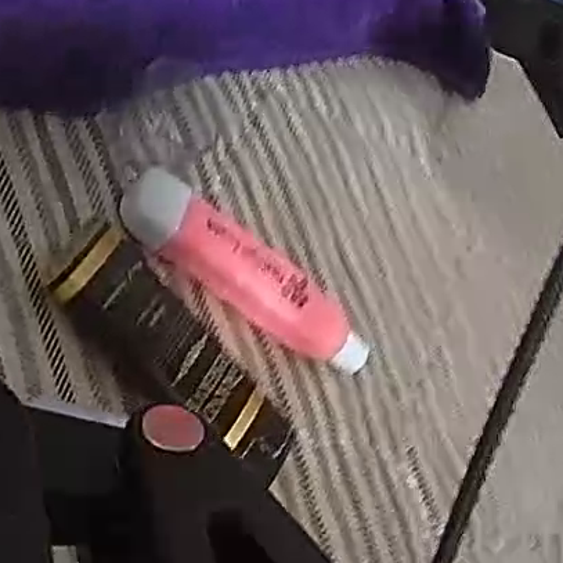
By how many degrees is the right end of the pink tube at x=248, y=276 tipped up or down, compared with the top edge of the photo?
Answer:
Down by 38 degrees.
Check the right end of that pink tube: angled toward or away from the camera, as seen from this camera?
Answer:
Away.
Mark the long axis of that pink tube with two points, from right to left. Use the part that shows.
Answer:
x=363, y=366 and x=129, y=186
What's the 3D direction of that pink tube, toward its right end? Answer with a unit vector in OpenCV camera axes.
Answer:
[0.71, 0.52, 0.47]
